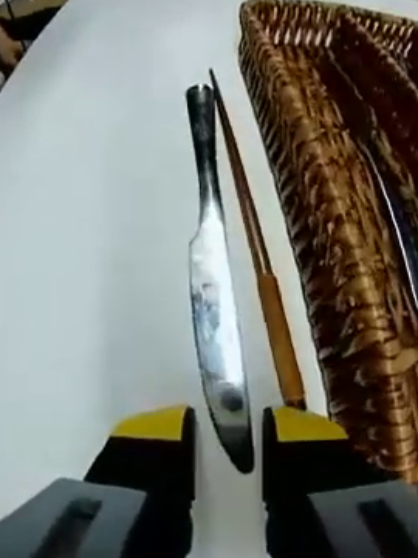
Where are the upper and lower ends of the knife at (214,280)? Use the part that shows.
(199,85) and (232,474)
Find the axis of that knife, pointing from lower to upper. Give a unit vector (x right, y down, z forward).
[-0.07, -0.92, 0.38]
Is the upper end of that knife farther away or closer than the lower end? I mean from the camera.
farther away
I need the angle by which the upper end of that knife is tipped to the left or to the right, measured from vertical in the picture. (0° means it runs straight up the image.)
to the left by 5°
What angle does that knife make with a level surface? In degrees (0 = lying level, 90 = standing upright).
0°
